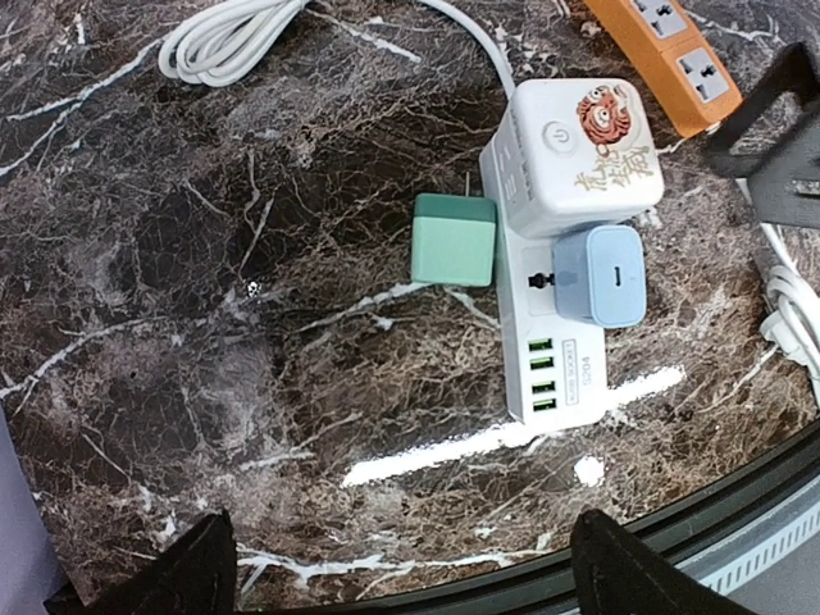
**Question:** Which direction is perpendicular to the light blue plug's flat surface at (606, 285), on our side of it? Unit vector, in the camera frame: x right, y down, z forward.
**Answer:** x=-0.01, y=0.04, z=-1.00

